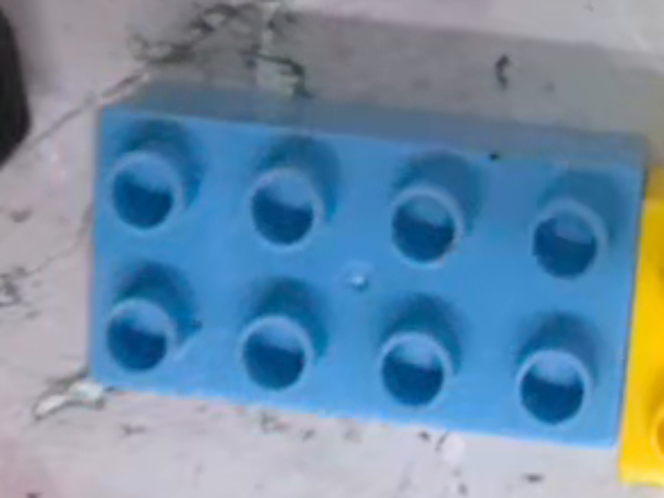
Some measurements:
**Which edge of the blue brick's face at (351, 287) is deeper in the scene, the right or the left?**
left

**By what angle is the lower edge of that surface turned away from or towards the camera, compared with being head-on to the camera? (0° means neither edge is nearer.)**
away by 17°

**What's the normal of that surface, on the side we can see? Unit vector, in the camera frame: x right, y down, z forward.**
[-0.24, 0.27, -0.93]

